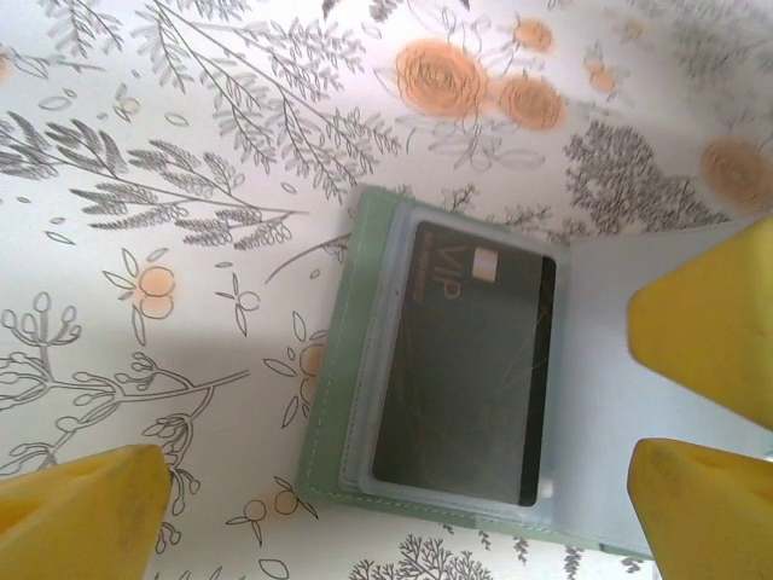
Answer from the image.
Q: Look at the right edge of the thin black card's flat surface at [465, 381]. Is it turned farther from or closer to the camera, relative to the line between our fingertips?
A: farther
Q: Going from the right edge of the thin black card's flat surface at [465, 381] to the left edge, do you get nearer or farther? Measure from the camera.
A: nearer
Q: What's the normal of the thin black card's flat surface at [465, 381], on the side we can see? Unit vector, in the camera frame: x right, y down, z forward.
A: [0.20, -0.29, -0.94]
